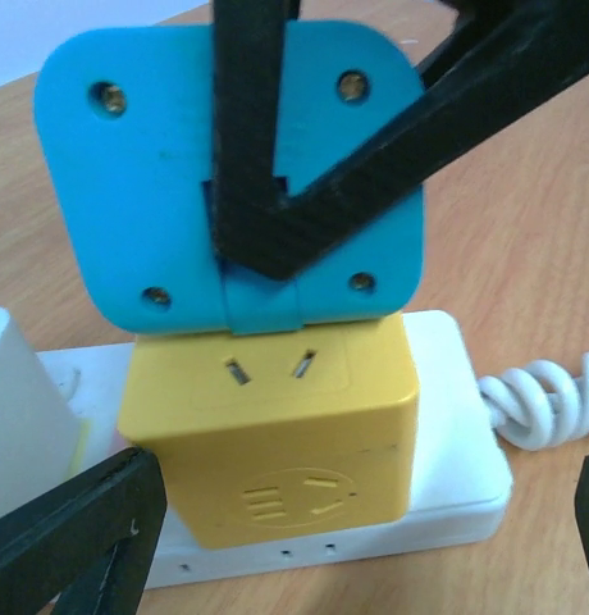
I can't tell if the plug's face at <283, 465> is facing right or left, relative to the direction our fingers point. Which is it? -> Right
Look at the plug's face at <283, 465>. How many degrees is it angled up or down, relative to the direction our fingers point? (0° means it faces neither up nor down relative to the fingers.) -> Down by 20°
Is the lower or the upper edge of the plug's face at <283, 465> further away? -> Lower
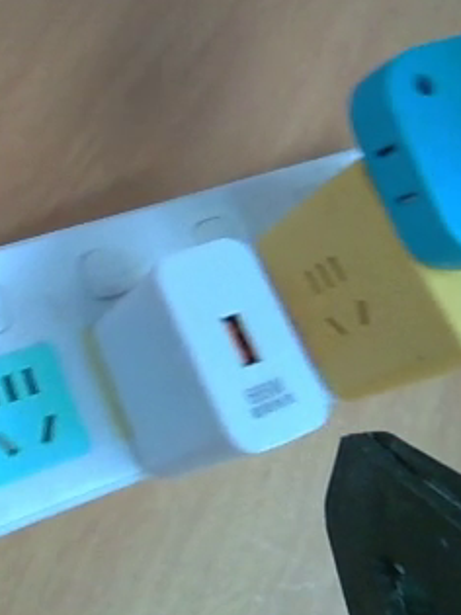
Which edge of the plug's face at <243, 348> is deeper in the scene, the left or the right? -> Right
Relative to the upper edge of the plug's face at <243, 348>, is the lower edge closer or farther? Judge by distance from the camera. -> Closer
